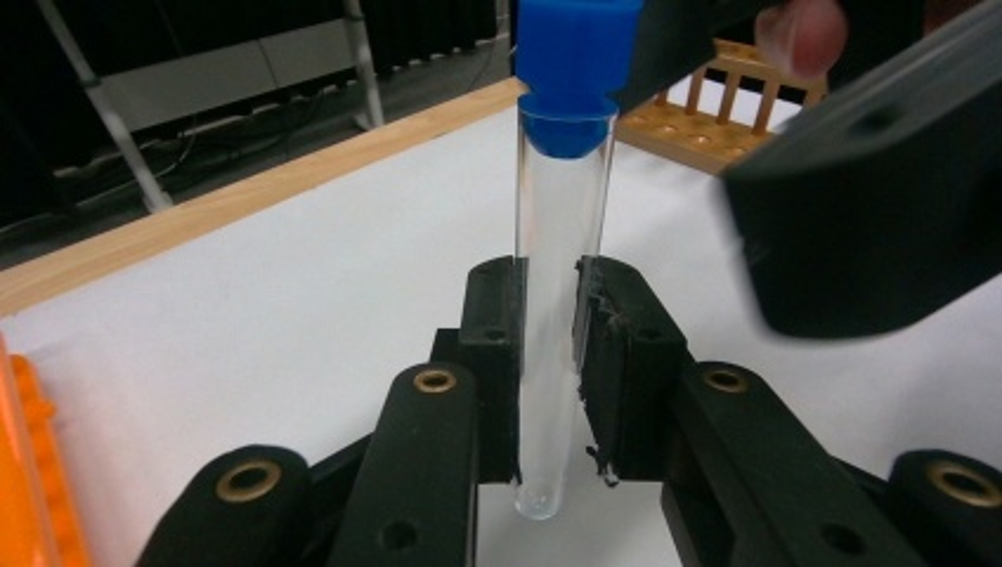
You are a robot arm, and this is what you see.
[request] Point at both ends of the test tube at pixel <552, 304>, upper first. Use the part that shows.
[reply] <565, 96> and <539, 517>
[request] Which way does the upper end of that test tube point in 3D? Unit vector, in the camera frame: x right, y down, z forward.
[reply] (-0.01, -0.83, -0.55)
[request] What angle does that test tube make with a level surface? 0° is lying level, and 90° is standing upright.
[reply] 81 deg
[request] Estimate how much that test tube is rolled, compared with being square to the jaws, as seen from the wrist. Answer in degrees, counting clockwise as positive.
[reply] 0
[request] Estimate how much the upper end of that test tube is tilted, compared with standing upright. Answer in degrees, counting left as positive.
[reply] -1
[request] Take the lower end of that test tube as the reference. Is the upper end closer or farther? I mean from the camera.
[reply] closer
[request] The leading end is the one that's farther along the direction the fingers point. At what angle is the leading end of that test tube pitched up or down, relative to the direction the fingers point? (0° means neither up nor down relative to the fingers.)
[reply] 74 deg down
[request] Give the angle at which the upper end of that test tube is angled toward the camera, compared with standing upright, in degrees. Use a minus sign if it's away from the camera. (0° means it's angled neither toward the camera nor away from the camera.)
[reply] -8
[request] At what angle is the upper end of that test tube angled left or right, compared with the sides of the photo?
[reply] 4 deg right
